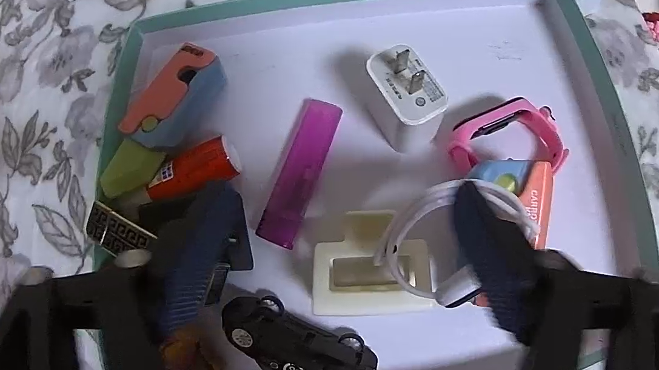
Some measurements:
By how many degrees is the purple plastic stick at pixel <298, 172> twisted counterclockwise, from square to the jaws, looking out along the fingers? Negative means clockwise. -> -23
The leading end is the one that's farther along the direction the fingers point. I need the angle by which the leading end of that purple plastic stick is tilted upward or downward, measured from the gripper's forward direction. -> 46° upward
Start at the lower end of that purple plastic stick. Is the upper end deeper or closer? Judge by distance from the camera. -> Deeper
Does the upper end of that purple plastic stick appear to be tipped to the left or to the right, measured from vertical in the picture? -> To the right
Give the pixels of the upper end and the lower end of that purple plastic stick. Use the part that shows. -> <324, 101> and <272, 244>
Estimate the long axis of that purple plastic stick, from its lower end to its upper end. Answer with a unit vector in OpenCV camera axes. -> [0.30, -0.93, 0.22]
